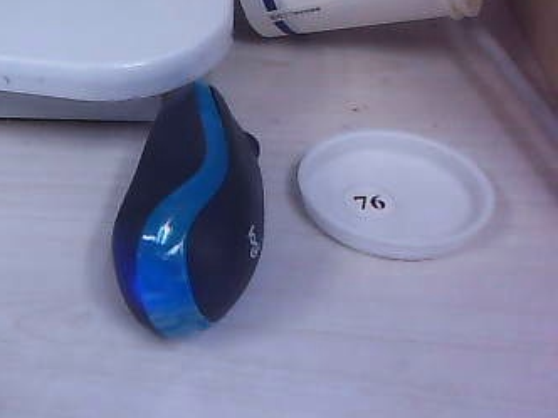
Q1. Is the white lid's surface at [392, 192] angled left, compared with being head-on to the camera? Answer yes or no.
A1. No.

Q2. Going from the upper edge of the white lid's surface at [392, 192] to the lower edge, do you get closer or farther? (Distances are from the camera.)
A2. Closer.

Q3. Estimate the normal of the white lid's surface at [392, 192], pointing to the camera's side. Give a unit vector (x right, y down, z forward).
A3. x=0.08, y=-0.69, z=-0.71

